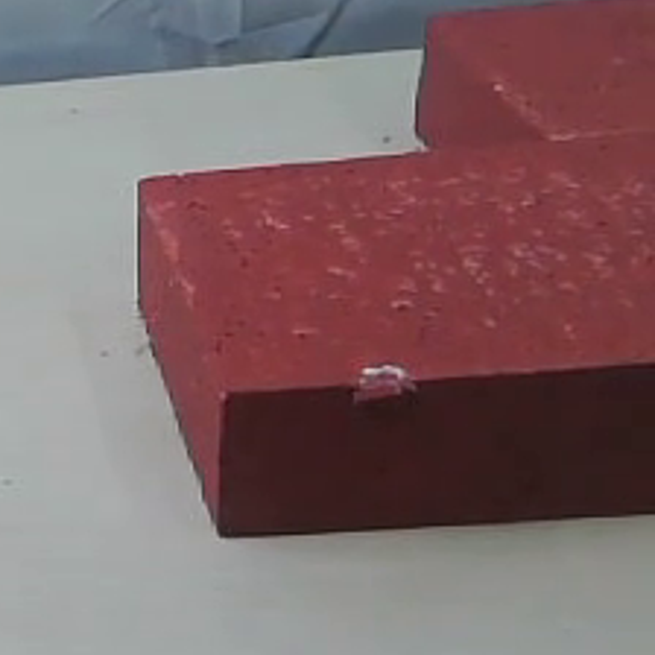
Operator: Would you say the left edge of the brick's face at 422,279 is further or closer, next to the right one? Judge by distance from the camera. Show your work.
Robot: Normal (right, down, forward): [0.08, -0.83, -0.55]
Result: closer
